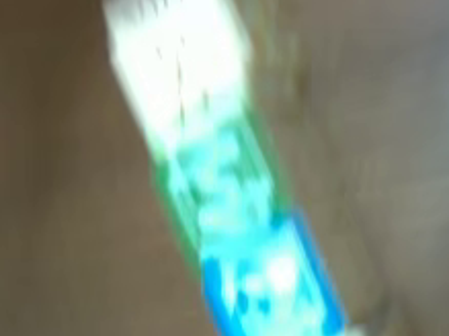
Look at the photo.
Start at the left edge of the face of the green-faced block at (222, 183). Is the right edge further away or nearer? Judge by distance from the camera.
Nearer
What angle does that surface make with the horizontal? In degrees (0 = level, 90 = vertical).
3 deg
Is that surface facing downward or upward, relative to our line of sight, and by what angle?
Down by 2 deg
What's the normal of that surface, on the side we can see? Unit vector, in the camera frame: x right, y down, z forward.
(-0.48, 0.00, -0.88)
